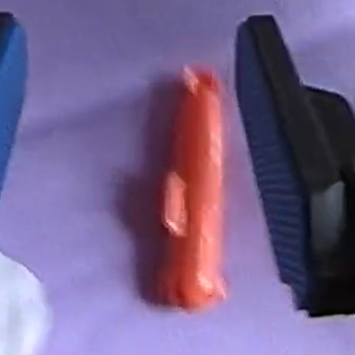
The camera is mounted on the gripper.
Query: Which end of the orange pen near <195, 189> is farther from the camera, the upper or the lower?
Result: The upper end
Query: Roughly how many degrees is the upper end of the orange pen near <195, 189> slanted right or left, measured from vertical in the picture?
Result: Right by 3 deg
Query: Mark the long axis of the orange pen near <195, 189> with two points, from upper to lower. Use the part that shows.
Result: <201, 68> and <189, 309>
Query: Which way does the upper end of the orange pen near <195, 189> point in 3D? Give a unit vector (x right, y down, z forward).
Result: (0.05, -0.98, 0.20)
